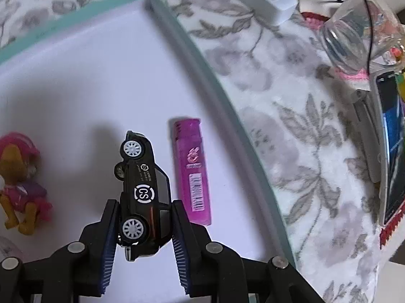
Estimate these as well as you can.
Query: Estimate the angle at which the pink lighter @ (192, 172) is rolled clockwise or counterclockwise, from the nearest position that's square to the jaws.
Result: 7° CCW.
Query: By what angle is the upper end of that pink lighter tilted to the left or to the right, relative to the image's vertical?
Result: 8° left.
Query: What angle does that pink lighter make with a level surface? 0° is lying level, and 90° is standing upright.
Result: 1°.
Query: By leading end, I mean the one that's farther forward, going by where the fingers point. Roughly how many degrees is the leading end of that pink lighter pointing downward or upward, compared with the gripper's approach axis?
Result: 61° up.
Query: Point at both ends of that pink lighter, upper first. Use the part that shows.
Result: (183, 119) and (198, 226)
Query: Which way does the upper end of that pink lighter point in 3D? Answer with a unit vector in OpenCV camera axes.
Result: x=-0.16, y=-0.97, z=0.20
